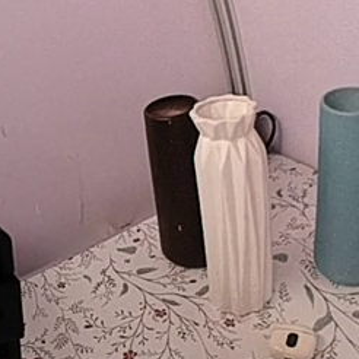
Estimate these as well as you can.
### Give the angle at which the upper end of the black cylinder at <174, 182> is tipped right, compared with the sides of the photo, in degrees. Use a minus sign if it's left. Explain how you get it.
Ends: upper <162, 96>; lower <181, 268>
Result: -6

